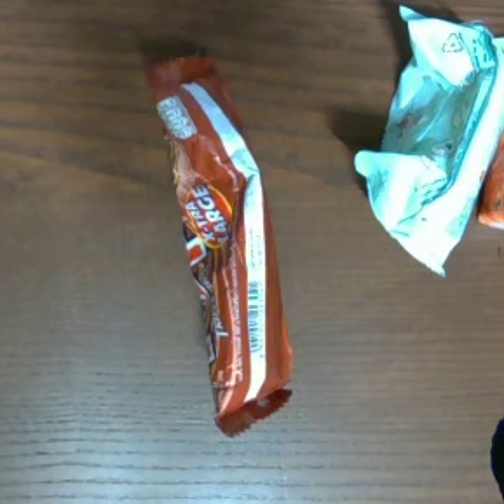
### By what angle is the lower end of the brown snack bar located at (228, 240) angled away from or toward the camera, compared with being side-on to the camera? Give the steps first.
Ends: lower (266, 425); upper (190, 56)
Axis, upper to lower (right, down, forward): (0.20, 0.98, 0.00)
Result: 2° toward

